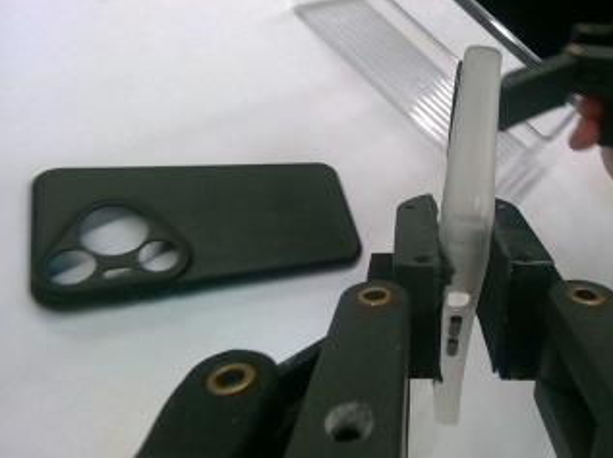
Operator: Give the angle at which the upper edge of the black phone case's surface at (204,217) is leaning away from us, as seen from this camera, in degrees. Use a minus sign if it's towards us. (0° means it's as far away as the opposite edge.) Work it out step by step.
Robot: Normal (right, down, forward): [0.23, -0.51, -0.83]
Result: 32
